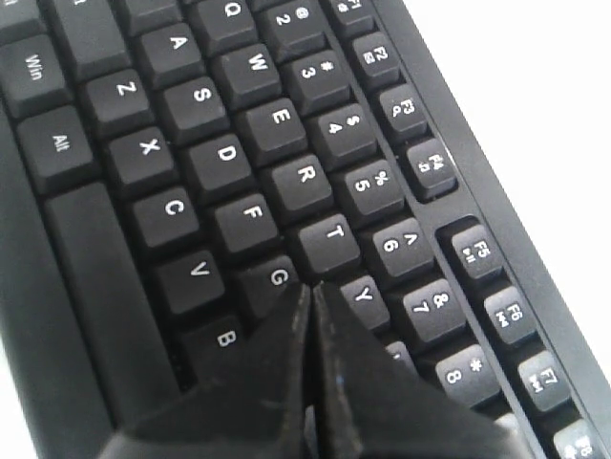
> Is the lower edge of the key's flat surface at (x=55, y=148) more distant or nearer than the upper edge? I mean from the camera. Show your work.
Normal (right, down, forward): x=0.04, y=-0.19, z=-0.98
Result: nearer
